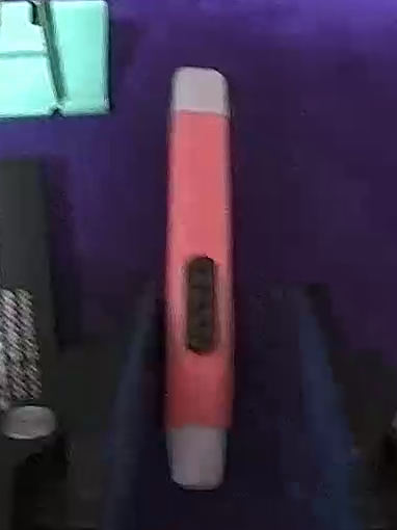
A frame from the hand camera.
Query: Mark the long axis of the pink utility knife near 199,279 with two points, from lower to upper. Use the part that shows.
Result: 199,488 and 200,68
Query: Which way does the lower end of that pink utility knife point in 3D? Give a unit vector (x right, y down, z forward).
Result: x=-0.01, y=0.96, z=-0.28
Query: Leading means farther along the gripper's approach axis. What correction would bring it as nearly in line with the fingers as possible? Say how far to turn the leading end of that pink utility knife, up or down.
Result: Turn it 47° down.
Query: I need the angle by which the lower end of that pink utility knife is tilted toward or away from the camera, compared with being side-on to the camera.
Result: 17° toward.
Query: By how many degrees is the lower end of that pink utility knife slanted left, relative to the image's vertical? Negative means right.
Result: 0
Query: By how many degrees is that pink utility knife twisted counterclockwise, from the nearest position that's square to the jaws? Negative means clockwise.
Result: 1
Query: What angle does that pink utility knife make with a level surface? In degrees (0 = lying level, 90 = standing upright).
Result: 2°.
